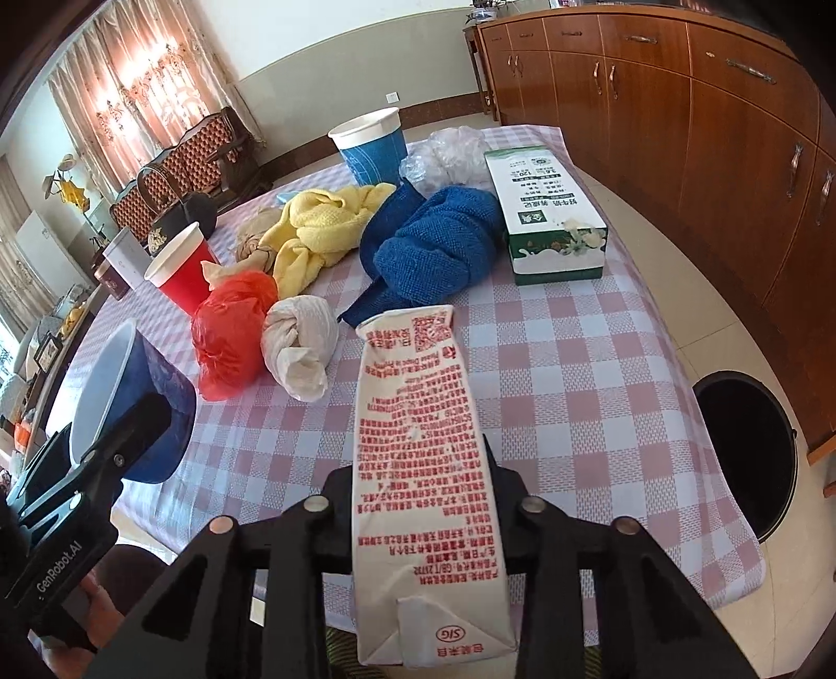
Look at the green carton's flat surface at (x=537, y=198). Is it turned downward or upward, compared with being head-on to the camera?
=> Upward.
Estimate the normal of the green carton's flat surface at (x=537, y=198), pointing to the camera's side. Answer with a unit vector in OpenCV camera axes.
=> [-0.29, -0.59, -0.76]
